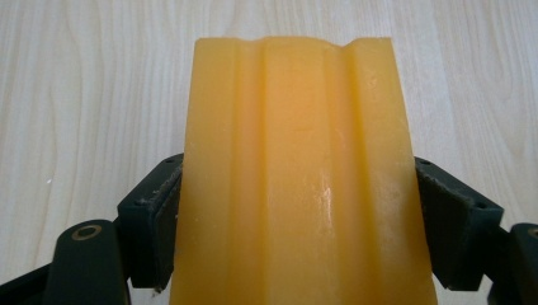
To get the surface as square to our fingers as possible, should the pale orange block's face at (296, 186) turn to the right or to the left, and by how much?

turn it to the right by 1°

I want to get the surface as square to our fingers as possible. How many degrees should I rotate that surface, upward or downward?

turn it downward by 32°

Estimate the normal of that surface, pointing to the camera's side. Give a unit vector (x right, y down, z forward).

x=-0.01, y=-0.24, z=-0.97

